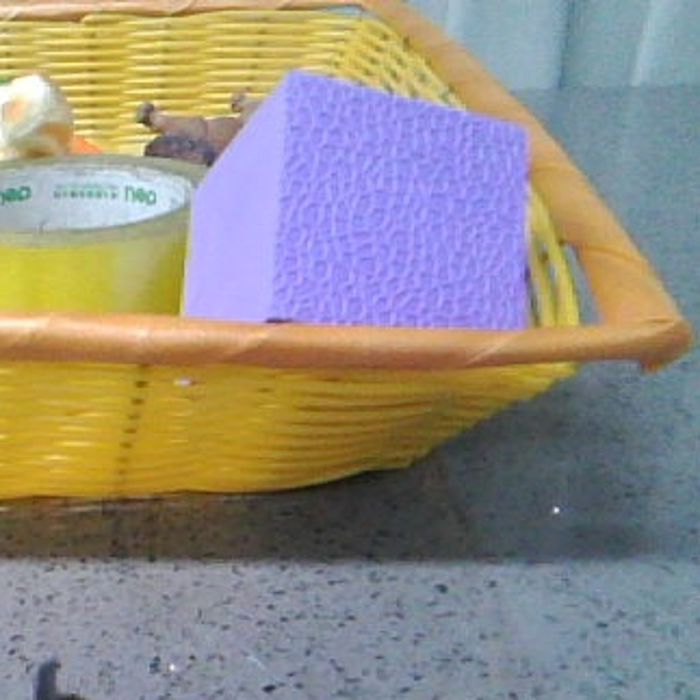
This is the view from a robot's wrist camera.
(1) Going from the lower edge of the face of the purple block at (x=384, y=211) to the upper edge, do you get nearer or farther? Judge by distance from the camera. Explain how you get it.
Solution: Normal (right, down, forward): (0.44, -0.28, -0.85)
Result: farther
